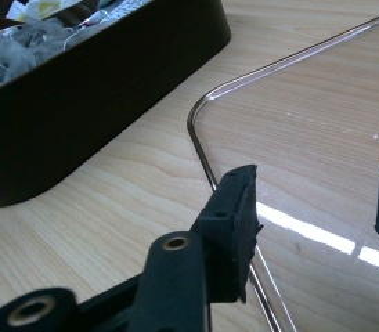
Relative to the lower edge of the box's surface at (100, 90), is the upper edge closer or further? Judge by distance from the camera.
Closer.

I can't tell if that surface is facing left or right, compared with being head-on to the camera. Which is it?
Right.

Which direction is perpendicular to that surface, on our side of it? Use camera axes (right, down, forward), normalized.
(0.66, 0.32, -0.68)

